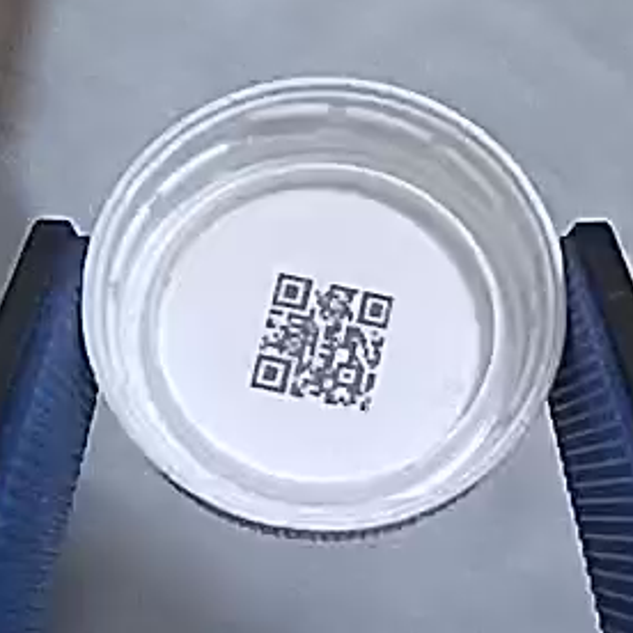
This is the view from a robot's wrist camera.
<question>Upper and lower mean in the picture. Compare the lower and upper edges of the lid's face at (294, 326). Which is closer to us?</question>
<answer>lower</answer>
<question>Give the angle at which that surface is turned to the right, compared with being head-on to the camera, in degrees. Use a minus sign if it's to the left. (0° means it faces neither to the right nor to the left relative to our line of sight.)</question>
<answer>3</answer>
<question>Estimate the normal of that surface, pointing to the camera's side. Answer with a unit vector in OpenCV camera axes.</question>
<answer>(0.07, -0.23, -0.97)</answer>
